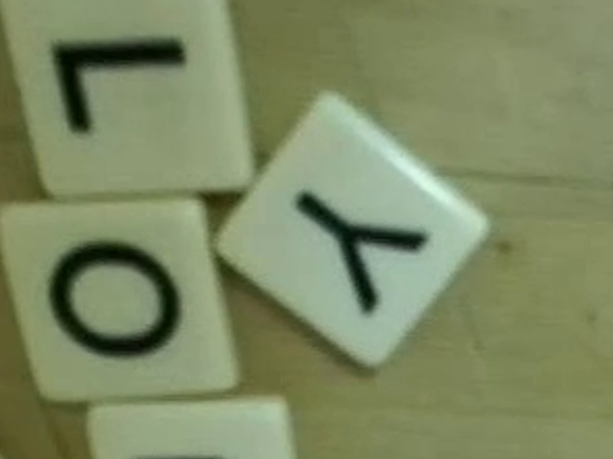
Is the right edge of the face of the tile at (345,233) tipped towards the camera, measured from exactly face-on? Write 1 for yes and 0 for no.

1

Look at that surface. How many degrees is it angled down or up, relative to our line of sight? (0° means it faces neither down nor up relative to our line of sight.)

down by 8°

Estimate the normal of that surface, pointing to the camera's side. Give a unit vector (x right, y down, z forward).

(-0.23, 0.14, -0.96)

